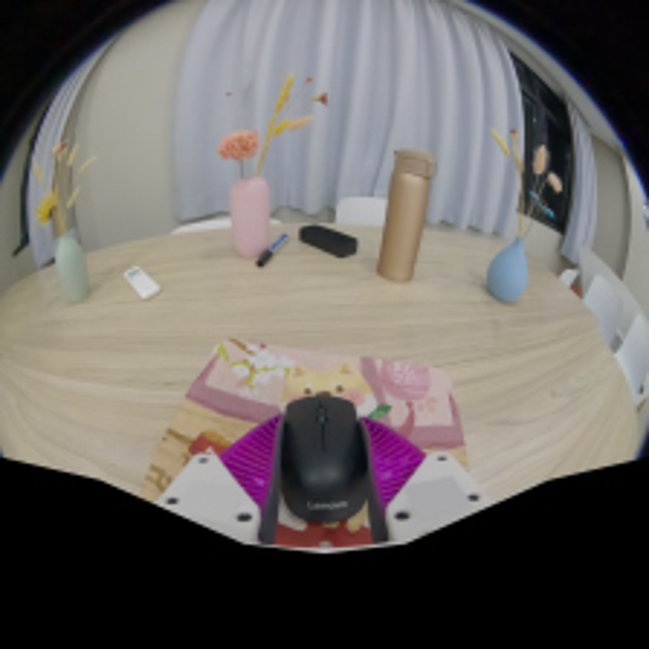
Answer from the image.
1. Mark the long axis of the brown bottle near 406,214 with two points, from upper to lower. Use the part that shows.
415,150 and 393,280
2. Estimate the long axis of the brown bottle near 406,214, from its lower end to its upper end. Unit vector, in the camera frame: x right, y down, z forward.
[0.05, -0.77, -0.63]
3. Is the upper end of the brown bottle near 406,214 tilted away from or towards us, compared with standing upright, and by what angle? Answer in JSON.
{"direction": "towards", "degrees": 1}
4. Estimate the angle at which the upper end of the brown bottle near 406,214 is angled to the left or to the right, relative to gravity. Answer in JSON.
{"direction": "left", "degrees": 1}
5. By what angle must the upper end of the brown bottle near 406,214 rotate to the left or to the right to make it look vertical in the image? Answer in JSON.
{"turn": "left", "degrees": 10}
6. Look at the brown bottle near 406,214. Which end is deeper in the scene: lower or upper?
The lower end
